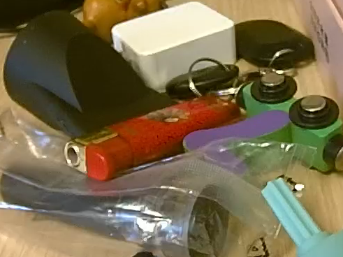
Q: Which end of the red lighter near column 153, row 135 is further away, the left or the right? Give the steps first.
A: Ends: left column 70, row 172; right column 237, row 99
Axis, right to left (right, down, forward): [-0.74, 0.32, -0.59]
Result: right
